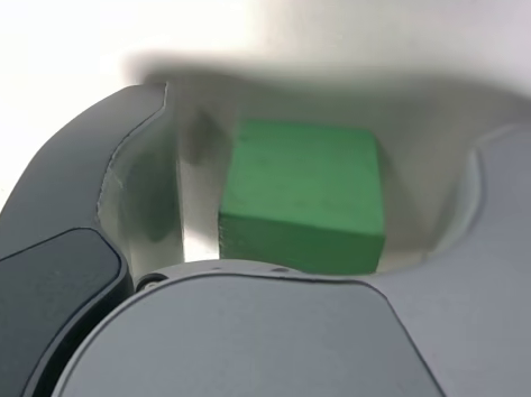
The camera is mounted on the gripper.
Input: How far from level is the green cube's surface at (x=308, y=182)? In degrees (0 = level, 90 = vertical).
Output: 90 deg.
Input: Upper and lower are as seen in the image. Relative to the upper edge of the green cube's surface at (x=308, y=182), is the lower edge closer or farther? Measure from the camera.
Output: Closer.
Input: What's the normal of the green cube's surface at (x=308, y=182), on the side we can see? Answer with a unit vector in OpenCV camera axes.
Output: x=0.05, y=-0.68, z=-0.73
